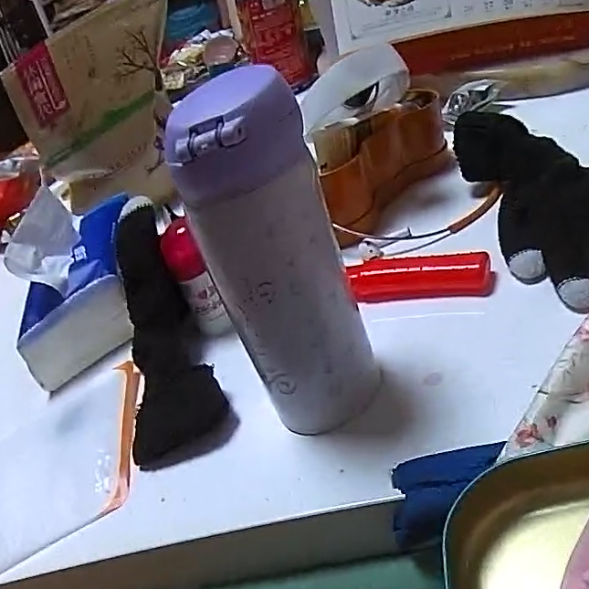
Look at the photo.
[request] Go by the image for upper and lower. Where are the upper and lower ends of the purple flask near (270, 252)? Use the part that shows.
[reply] (217, 75) and (339, 428)
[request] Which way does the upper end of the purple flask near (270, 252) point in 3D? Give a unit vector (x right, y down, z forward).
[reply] (-0.32, -0.78, -0.54)
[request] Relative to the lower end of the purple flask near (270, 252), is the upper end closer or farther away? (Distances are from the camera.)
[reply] Closer.
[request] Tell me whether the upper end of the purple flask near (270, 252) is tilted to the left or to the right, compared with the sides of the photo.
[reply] Left.
